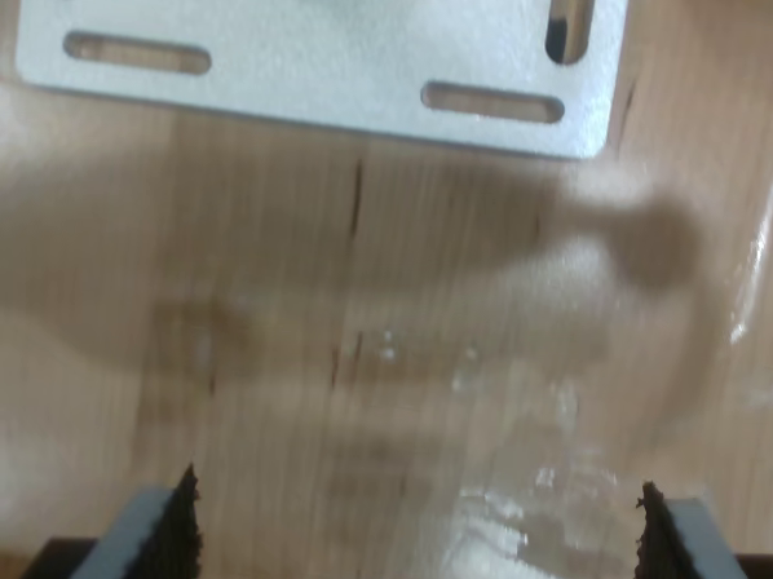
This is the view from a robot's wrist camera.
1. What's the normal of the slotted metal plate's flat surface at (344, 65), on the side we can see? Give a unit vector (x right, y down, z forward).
[0.02, 0.17, -0.99]
